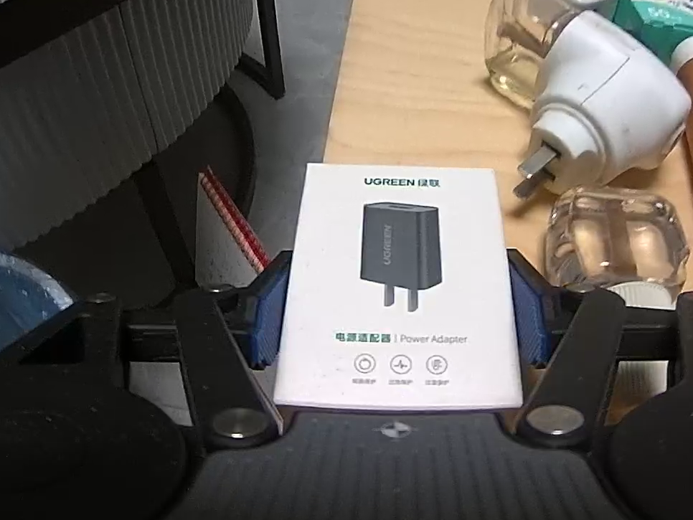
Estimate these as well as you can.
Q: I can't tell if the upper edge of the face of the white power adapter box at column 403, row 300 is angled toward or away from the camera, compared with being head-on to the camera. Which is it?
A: Away.
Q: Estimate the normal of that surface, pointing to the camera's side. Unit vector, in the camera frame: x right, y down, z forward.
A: x=-0.06, y=-0.58, z=-0.82
